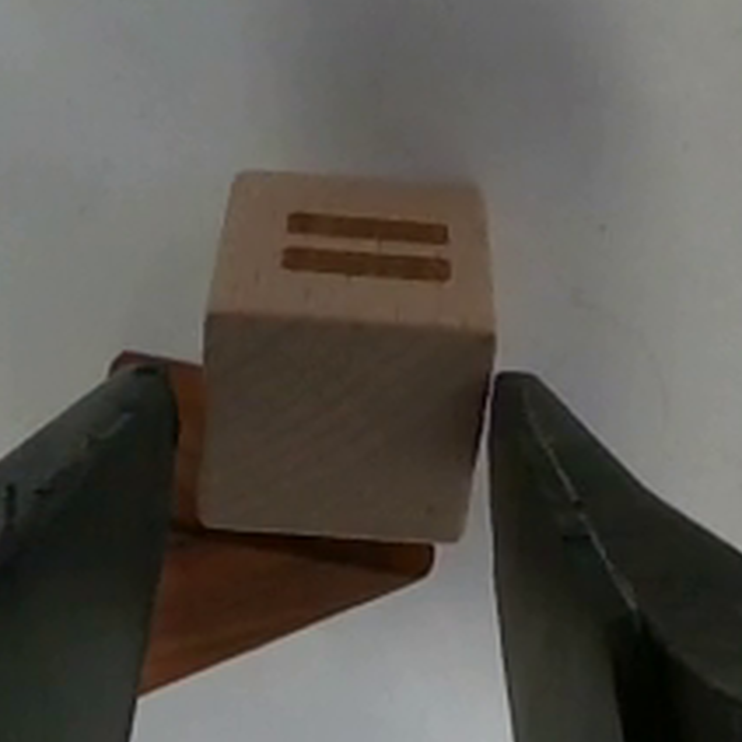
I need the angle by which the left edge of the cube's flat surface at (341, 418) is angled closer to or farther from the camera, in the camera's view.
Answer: 4° farther.
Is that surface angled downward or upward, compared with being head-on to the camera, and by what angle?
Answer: 37° down.
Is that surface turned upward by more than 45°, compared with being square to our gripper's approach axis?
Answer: No.
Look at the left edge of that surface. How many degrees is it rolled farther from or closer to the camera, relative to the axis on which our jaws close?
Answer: 1° farther.
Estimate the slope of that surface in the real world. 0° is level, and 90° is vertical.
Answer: 2°.
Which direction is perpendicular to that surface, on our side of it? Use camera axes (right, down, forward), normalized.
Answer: [-0.03, 0.57, -0.82]
